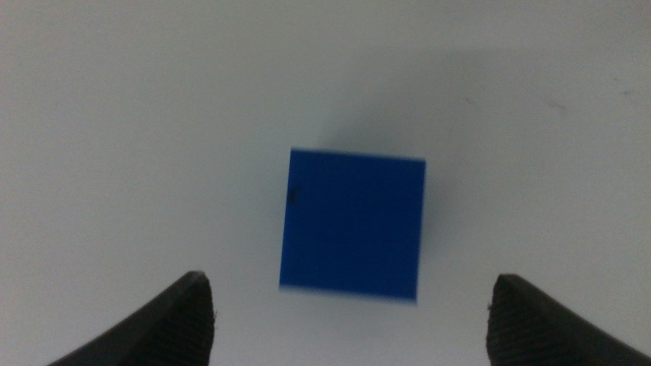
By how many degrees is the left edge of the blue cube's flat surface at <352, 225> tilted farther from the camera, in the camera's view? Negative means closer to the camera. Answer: 0
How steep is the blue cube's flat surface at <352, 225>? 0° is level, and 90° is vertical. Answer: 3°.
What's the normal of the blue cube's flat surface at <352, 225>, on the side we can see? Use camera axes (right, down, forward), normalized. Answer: [-0.05, -0.11, -0.99]
